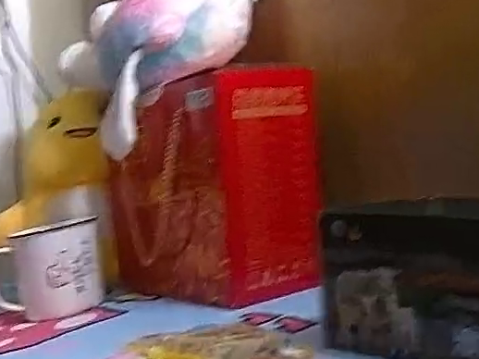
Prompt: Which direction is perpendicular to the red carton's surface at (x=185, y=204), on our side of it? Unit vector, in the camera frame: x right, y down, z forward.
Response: x=-0.78, y=0.11, z=-0.62

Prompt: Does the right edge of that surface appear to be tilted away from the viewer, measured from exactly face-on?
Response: nope

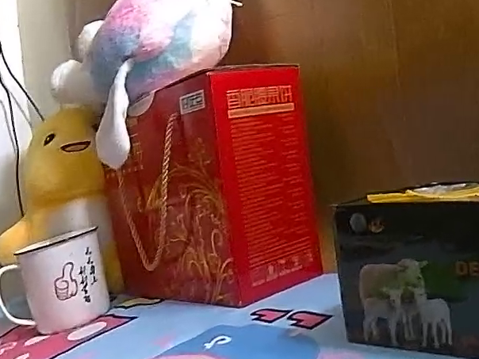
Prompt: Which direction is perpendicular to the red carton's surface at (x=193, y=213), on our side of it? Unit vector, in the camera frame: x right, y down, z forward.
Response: x=-0.74, y=0.15, z=-0.65

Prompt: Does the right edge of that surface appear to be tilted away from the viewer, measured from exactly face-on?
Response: nope

